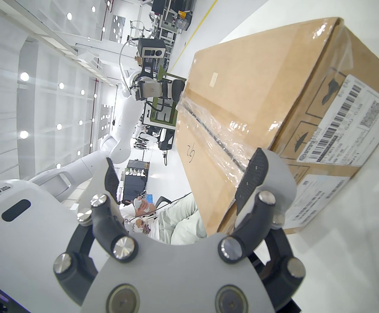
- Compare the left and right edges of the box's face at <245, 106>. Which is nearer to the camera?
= right
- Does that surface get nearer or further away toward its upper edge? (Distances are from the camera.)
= further away
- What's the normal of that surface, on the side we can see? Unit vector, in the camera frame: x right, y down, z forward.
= [-0.93, -0.09, -0.35]
